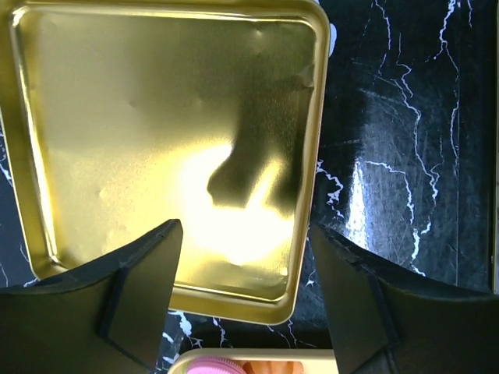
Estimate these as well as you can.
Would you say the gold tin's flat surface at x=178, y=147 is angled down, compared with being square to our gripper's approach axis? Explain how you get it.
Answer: Normal (right, down, forward): [-0.17, 0.29, -0.94]
Fingers: [0.01, -0.76, 0.66]
Result: no
